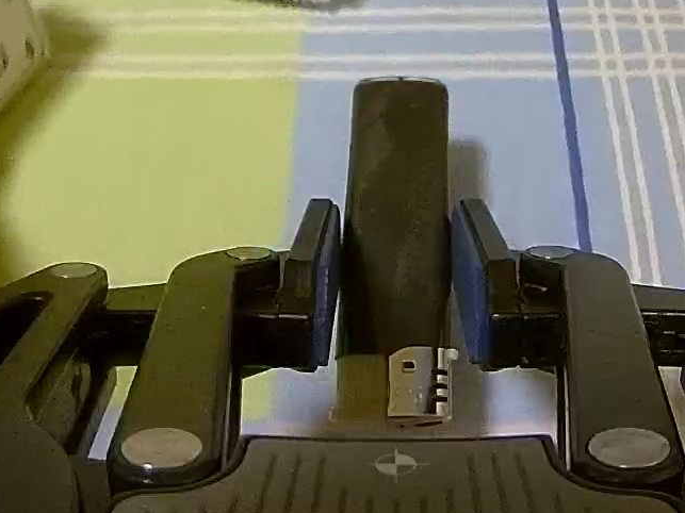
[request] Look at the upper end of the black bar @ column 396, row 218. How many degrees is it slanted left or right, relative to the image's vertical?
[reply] 1° right
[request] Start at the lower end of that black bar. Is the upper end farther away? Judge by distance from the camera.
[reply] yes
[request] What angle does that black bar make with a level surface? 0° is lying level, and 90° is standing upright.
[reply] 1°
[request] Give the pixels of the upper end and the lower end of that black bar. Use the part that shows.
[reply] column 399, row 78 and column 393, row 358
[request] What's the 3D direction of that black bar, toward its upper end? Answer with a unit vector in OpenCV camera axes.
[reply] (0.05, -0.94, 0.35)
